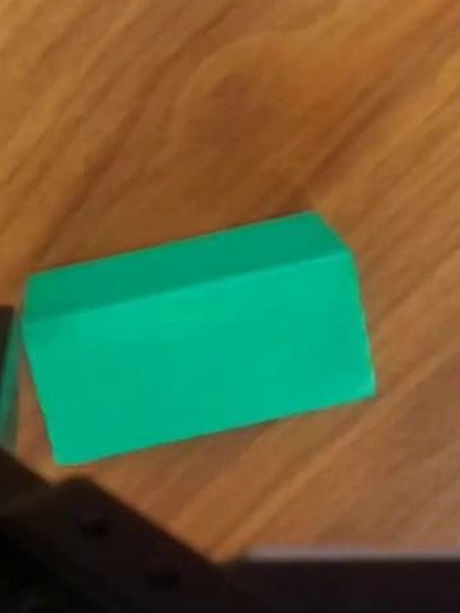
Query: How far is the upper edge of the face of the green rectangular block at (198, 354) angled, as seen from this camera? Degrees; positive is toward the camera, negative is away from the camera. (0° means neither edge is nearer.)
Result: 20
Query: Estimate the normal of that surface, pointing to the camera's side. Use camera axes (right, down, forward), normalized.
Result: [0.13, 0.29, -0.95]
